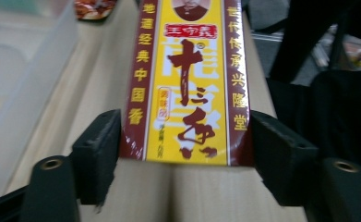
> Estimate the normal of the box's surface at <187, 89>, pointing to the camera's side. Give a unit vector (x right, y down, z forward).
[0.06, -0.31, -0.95]
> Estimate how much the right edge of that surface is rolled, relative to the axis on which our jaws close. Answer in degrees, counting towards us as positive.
0
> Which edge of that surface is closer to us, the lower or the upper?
The lower edge.
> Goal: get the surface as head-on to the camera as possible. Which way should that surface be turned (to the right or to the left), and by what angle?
Turn it to the left by 6°.
